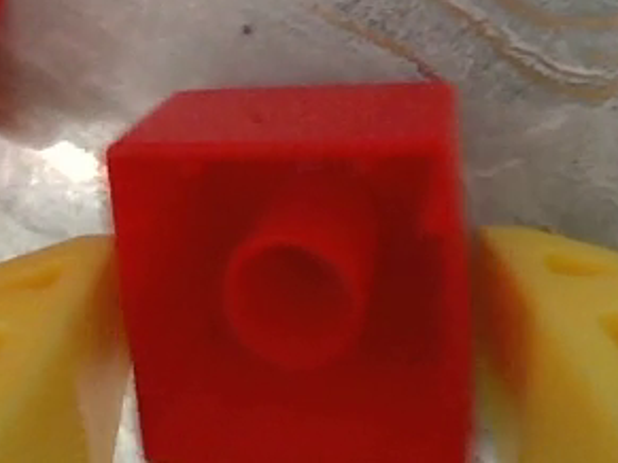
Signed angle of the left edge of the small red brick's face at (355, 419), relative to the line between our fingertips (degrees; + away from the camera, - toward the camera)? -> 6
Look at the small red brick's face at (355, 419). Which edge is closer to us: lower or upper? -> The upper edge
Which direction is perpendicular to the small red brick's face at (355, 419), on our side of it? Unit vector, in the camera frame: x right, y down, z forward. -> (-0.08, 0.36, -0.93)
